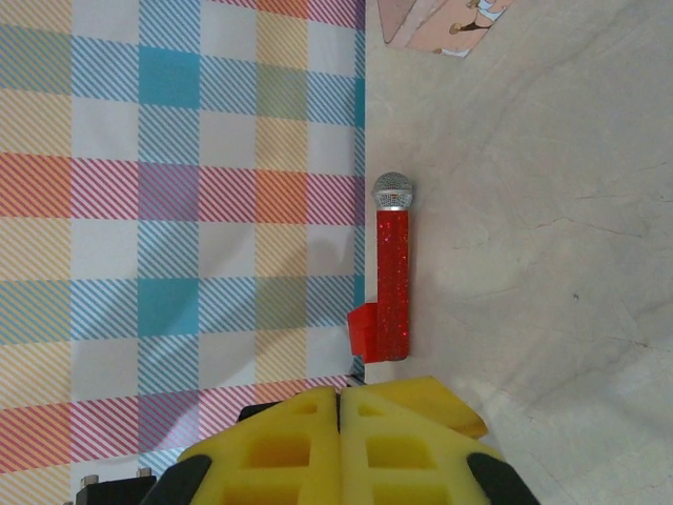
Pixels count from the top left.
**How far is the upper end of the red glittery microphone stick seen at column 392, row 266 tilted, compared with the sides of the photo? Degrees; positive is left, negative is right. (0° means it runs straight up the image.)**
0

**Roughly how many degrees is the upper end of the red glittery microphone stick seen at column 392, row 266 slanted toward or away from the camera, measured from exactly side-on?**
10 deg toward the camera

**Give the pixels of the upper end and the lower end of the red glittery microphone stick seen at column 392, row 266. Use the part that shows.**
column 392, row 172 and column 392, row 360

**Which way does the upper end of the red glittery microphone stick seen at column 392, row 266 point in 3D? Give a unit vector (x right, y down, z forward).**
x=-0.02, y=-0.99, z=-0.13

